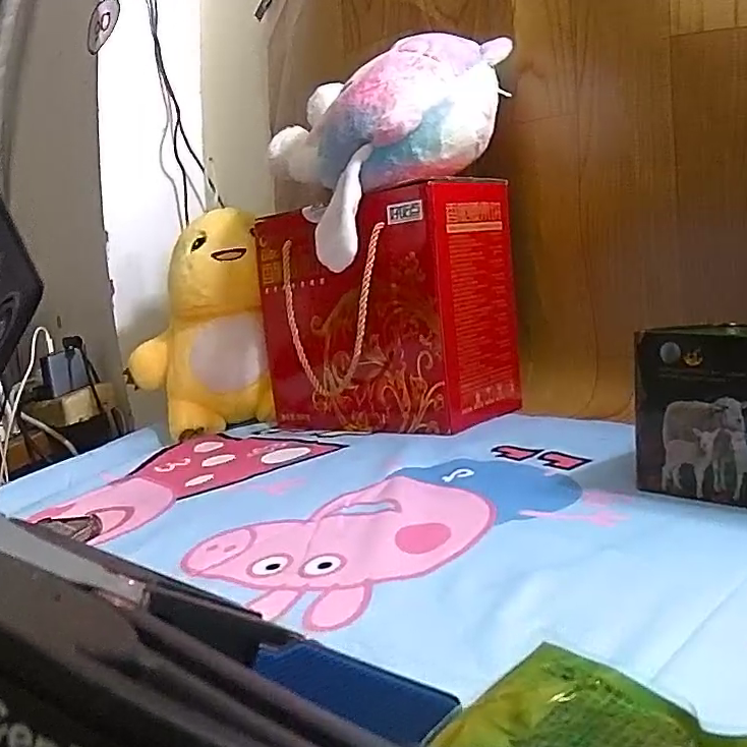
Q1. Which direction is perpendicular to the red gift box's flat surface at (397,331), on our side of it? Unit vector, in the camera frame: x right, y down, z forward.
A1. (-0.66, 0.20, -0.73)

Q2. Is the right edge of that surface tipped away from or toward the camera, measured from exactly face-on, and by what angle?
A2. 40° toward

